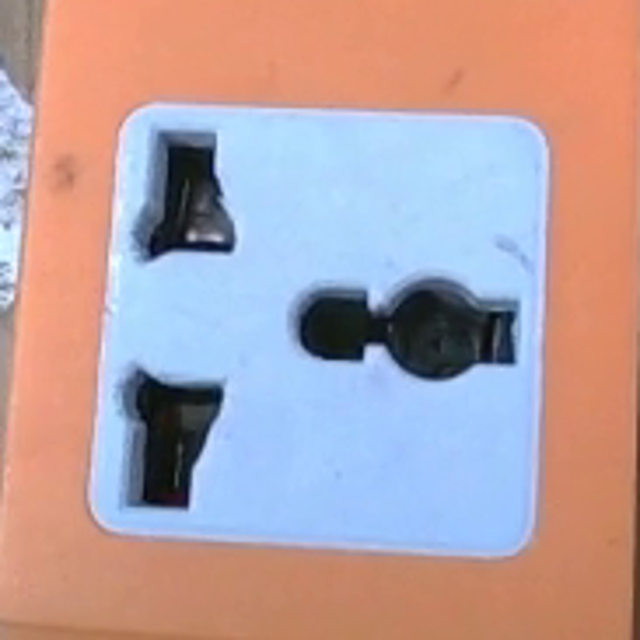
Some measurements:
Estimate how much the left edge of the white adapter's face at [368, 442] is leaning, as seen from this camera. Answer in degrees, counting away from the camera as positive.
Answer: 3
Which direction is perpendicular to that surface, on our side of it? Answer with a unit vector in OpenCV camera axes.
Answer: [-0.08, -0.14, -0.99]
